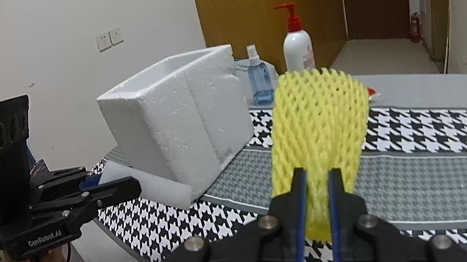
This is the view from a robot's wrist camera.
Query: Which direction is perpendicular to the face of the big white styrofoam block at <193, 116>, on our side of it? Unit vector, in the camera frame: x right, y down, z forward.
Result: (0.76, 0.08, -0.64)
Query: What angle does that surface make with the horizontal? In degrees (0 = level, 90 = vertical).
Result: 90 degrees
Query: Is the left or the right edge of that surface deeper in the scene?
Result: Right
